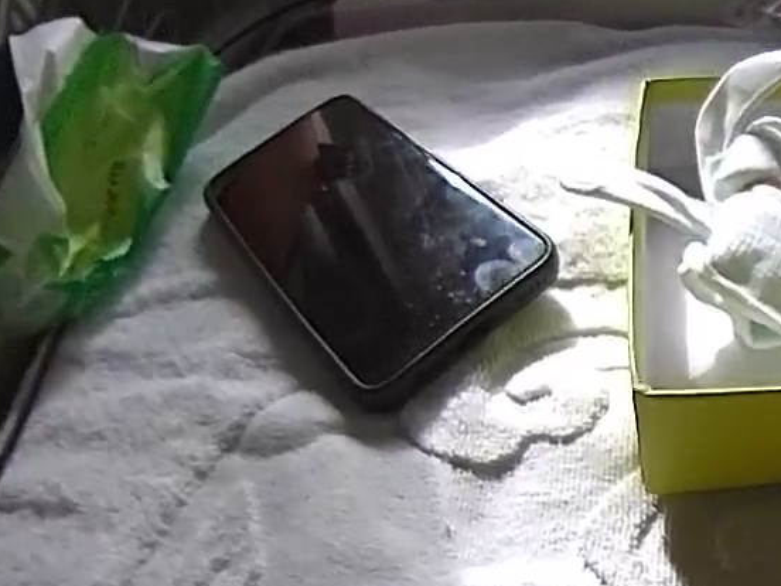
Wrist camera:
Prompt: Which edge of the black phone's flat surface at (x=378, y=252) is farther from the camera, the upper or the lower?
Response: The upper edge

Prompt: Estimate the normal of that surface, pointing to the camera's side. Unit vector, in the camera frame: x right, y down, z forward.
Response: (-0.33, -0.69, -0.64)

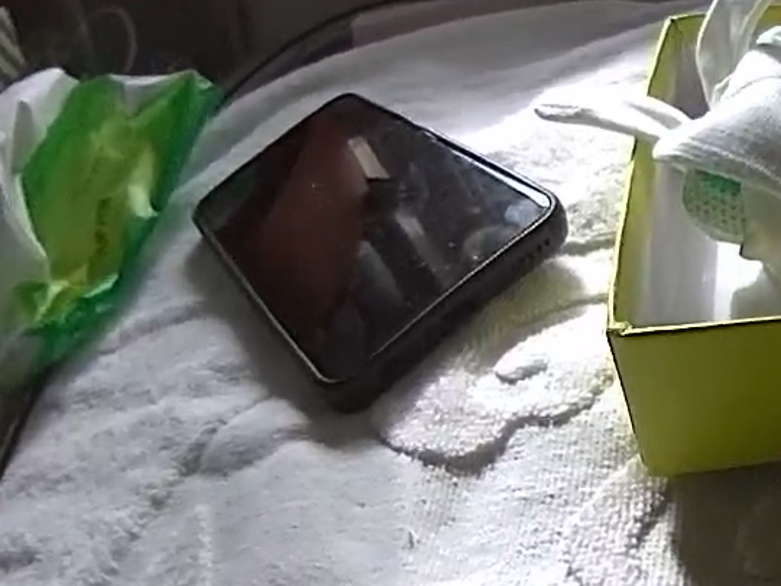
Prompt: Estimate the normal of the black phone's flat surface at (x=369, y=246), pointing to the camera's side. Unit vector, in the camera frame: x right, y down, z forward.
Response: (-0.45, -0.71, -0.54)

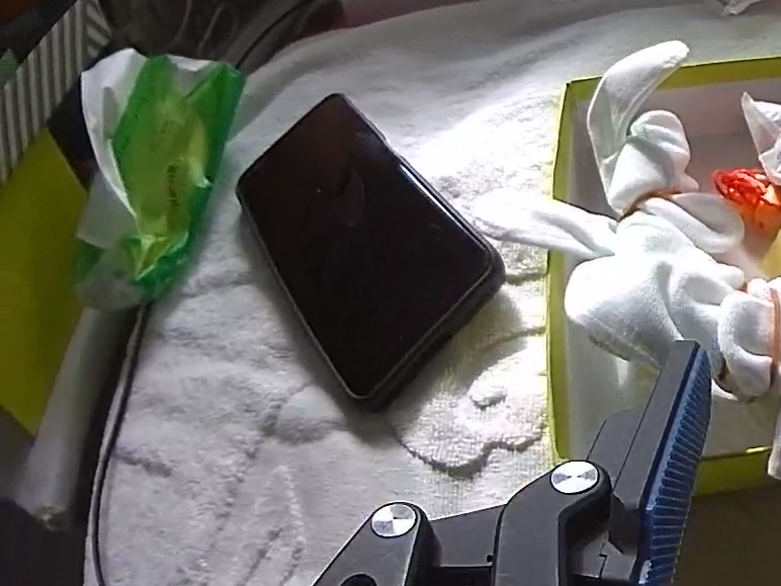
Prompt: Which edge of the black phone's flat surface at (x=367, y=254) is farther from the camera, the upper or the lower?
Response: The upper edge

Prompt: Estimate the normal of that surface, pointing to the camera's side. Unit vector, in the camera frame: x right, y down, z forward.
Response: (-0.50, -0.48, -0.73)

